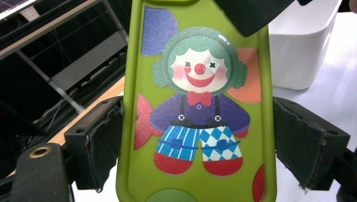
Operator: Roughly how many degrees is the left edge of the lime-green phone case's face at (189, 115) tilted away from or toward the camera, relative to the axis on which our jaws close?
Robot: Away from the camera by 1°
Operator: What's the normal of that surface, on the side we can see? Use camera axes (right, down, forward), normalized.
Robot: (-0.02, -0.20, -0.98)
